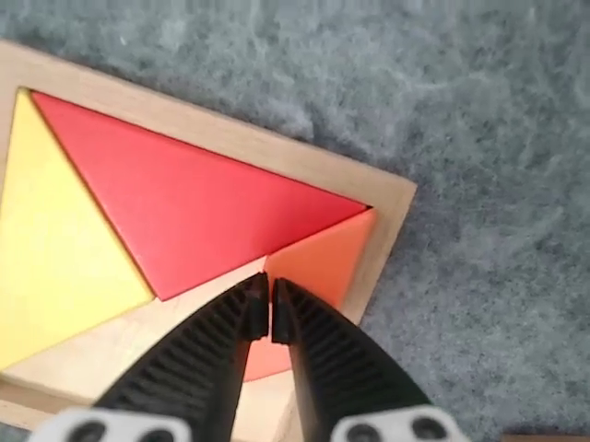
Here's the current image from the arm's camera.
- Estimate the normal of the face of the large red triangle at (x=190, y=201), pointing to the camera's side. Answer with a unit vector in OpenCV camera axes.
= [-0.02, 0.26, -0.97]
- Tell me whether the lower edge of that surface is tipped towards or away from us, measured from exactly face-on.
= Away
